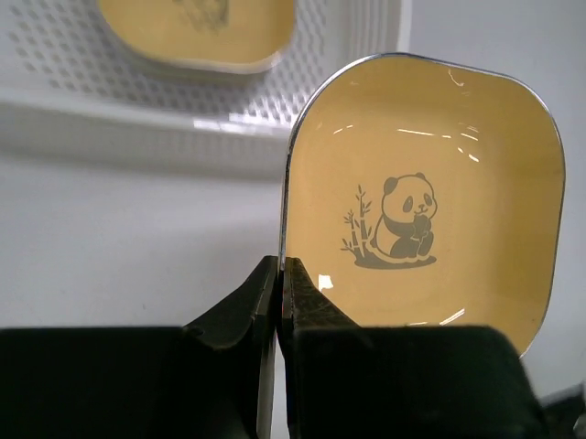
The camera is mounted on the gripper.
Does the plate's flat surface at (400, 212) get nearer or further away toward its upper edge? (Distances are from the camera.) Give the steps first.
Normal (right, down, forward): x=0.28, y=0.20, z=-0.94
Result: nearer
